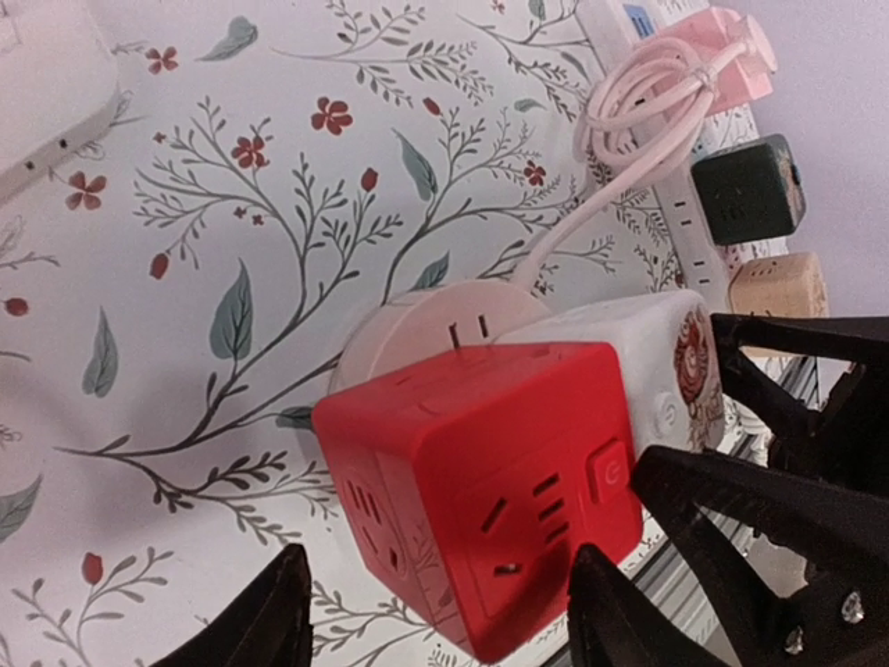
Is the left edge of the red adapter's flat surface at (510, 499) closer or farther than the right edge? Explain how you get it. Normal (right, down, forward): x=0.51, y=-0.05, z=-0.86
Result: closer
